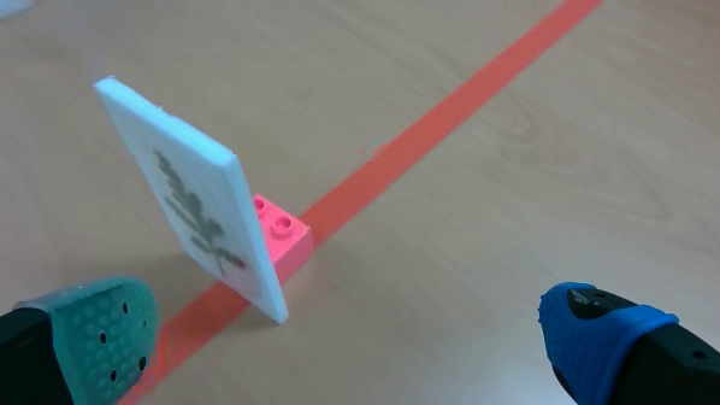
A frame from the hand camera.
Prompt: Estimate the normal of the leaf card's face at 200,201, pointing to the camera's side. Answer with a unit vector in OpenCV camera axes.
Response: x=-0.61, y=0.61, z=-0.51

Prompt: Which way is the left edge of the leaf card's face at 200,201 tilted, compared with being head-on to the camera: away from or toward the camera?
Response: away

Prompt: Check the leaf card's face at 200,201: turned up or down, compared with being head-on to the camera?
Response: down

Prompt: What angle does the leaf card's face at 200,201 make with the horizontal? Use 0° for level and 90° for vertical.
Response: 89 degrees

